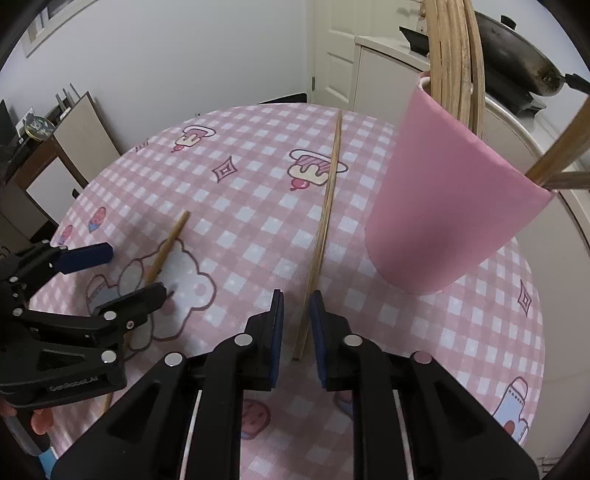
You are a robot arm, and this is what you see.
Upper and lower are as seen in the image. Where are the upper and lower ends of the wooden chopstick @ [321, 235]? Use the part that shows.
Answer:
[342, 110] and [295, 359]
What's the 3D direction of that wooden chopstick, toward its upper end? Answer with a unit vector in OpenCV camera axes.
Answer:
[0.22, -0.85, 0.47]
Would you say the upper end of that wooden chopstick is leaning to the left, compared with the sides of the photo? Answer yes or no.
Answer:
no
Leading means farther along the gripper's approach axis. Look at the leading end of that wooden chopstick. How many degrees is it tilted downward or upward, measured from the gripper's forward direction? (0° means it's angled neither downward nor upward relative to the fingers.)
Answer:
up by 46 deg
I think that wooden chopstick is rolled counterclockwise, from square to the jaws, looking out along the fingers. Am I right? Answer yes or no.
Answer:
no
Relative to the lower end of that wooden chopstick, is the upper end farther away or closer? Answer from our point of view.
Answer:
farther away
